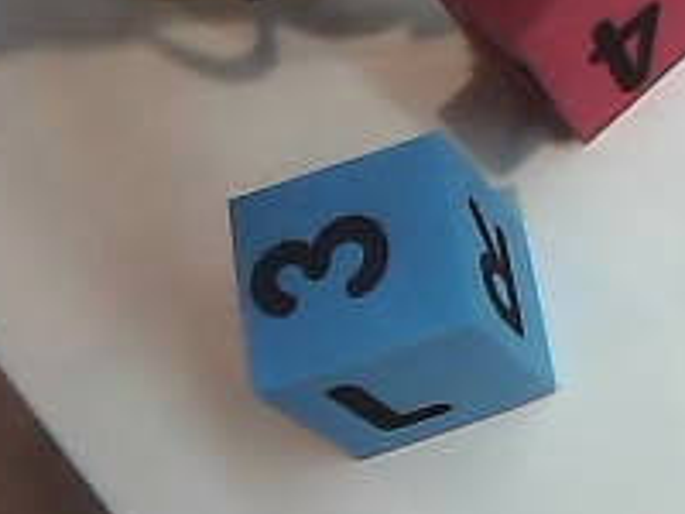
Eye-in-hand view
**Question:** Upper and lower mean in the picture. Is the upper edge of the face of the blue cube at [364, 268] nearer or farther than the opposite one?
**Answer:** Farther

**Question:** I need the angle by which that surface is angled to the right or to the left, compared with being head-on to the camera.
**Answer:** To the left by 27°

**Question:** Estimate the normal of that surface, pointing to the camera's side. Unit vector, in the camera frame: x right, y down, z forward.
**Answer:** x=-0.42, y=-0.43, z=-0.80

